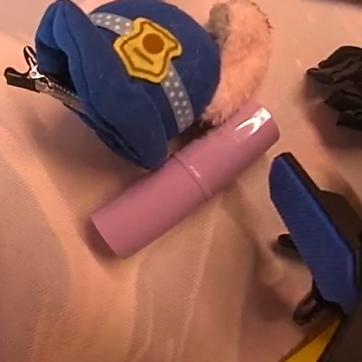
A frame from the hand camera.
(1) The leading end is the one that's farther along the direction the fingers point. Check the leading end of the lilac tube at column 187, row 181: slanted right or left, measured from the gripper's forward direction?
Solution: right
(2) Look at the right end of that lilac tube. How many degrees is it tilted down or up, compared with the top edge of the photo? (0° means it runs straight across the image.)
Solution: 38° up
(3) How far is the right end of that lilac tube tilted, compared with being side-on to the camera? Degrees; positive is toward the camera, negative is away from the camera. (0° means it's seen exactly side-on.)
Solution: -8
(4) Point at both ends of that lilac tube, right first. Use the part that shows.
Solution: column 269, row 112 and column 100, row 243
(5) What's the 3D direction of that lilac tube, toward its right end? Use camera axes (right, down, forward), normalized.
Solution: [0.79, -0.61, 0.11]
